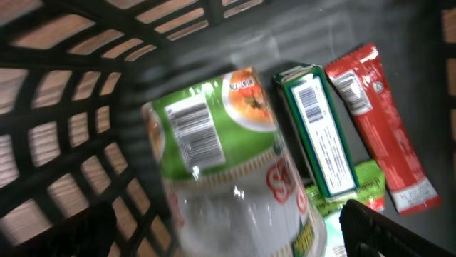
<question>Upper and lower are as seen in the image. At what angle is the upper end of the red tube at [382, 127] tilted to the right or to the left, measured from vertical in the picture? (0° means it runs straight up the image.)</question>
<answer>24° to the left</answer>
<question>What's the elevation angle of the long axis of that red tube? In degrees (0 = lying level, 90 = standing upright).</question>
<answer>3°</answer>
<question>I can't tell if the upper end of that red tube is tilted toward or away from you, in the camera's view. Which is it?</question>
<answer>toward me</answer>
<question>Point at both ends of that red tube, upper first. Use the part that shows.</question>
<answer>[349, 53] and [421, 212]</answer>
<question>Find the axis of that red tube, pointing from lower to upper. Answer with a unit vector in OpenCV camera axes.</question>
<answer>(-0.55, -0.79, -0.27)</answer>
